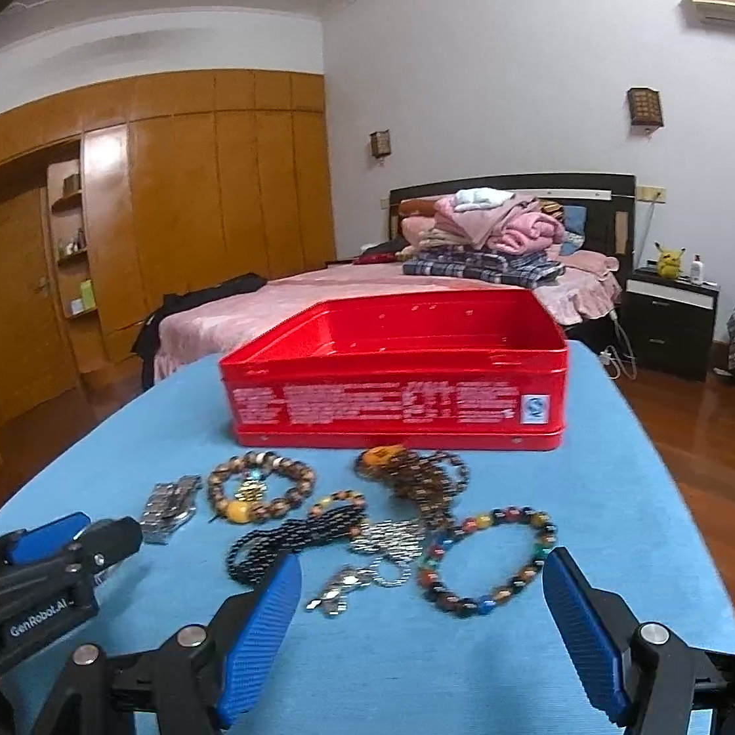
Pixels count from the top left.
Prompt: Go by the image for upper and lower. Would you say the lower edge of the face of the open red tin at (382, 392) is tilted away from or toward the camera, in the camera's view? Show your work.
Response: Normal (right, down, forward): (-0.26, 0.32, -0.91)
Result: away from the camera

